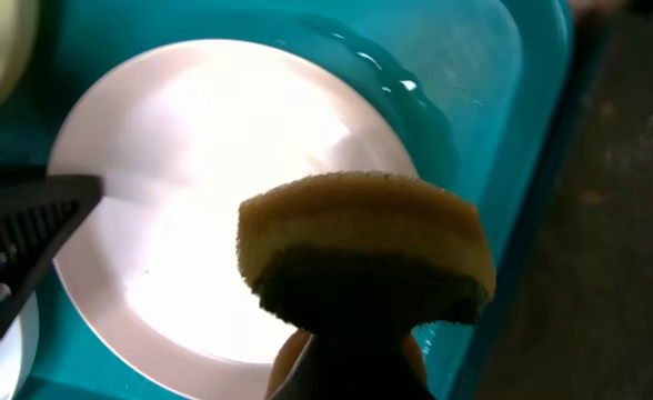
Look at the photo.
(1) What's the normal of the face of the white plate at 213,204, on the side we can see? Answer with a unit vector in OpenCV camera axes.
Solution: [-0.13, 0.26, -0.96]
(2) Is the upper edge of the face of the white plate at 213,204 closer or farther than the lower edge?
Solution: closer
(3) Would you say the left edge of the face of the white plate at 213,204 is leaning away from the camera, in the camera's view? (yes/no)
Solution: yes
